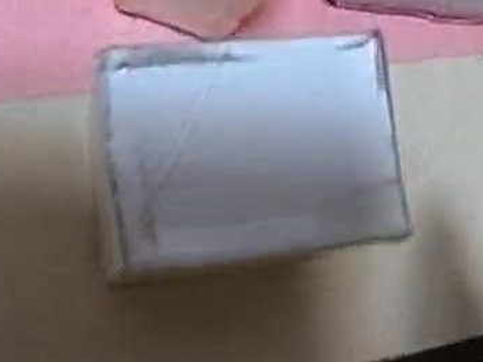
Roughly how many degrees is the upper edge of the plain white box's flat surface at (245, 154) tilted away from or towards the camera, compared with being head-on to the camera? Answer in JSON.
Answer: {"direction": "away", "degrees": 8}
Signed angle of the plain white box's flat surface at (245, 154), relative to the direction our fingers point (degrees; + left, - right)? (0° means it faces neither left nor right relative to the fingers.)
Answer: -15
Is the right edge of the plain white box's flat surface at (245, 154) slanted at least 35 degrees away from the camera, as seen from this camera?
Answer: nope
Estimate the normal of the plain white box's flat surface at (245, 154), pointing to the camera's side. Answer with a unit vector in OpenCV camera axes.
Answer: (0.23, -0.10, -0.97)
